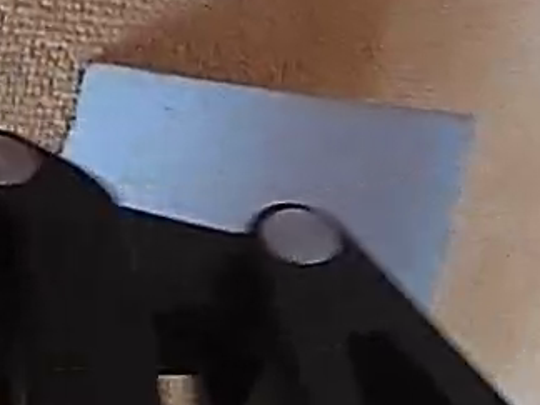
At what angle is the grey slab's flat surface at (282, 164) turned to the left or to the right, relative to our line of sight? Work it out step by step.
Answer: Normal (right, down, forward): x=-0.04, y=0.05, z=-1.00
Result: 2° to the left
